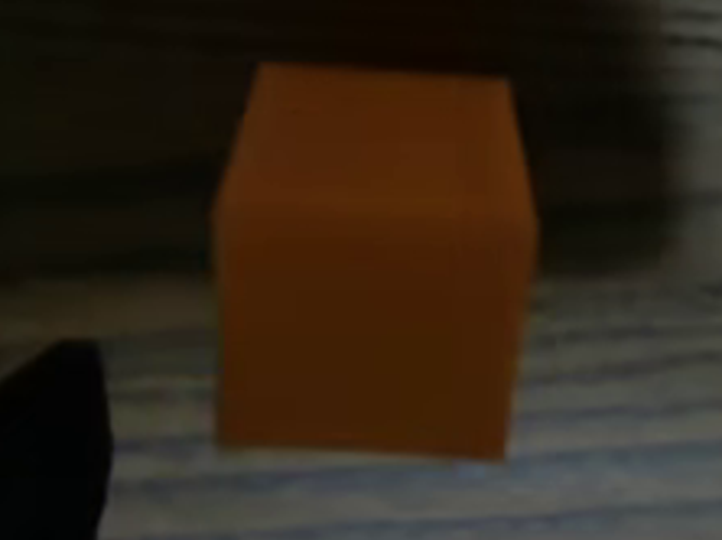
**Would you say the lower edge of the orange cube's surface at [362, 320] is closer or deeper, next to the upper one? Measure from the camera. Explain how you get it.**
Normal (right, down, forward): (-0.05, 0.55, -0.84)
Result: deeper

